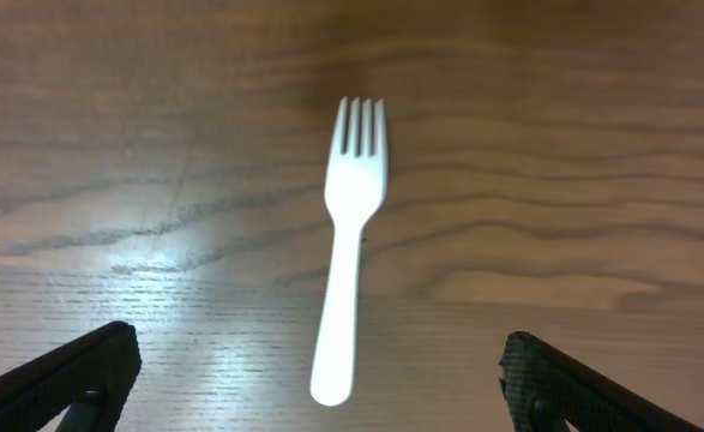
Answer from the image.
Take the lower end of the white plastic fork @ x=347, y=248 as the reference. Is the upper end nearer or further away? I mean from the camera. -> nearer
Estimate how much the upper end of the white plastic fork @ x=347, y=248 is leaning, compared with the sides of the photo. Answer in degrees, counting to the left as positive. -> -7
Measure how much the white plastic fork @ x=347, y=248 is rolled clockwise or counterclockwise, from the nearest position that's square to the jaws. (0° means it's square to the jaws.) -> 4° CW
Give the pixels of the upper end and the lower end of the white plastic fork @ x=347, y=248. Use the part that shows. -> x=364, y=99 and x=329, y=405
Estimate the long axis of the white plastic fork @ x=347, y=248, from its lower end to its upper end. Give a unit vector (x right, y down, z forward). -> [0.11, -0.92, -0.37]
